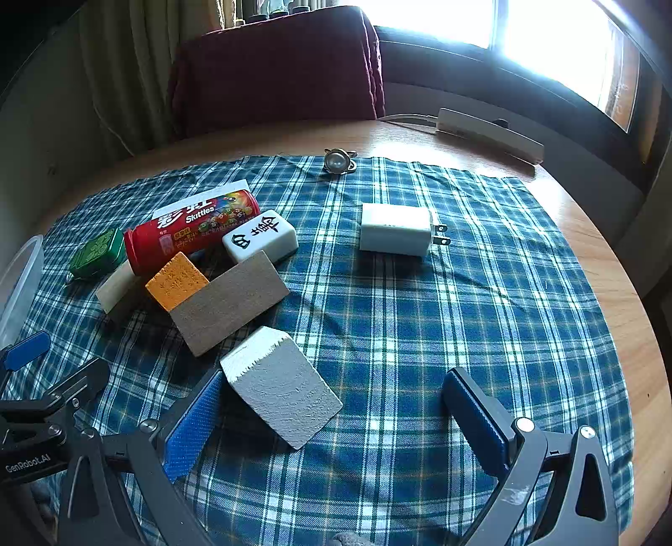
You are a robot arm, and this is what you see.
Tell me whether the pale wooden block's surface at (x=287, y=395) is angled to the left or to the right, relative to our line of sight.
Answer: to the right
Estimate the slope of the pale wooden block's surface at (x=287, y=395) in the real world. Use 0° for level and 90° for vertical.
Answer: 44 degrees
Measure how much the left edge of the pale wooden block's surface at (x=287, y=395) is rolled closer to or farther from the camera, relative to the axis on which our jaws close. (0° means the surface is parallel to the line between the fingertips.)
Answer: closer to the camera by 30 degrees
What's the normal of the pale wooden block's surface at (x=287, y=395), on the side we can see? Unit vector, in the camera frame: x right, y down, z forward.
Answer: (0.50, -0.12, -0.86)
